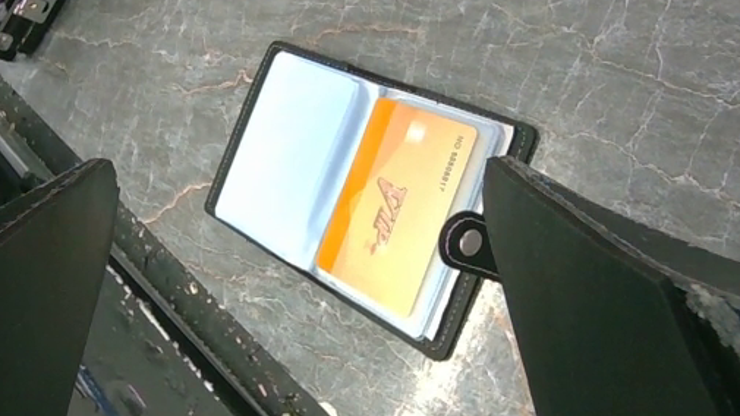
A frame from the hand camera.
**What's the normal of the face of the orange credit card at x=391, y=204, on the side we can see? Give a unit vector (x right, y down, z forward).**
[-0.51, -0.11, -0.86]

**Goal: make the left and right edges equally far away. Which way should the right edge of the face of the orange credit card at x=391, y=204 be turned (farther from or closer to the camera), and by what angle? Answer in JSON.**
{"turn": "farther", "degrees": 29}

